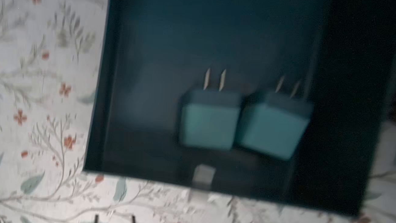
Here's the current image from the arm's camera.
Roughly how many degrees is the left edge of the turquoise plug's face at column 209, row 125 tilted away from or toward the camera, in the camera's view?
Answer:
18° toward
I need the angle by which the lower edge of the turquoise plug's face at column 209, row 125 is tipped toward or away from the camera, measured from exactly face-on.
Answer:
5° away
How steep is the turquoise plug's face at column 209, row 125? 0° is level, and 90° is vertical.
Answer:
10°
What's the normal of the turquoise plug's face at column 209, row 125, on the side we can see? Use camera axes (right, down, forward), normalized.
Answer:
[0.26, 0.02, -0.96]
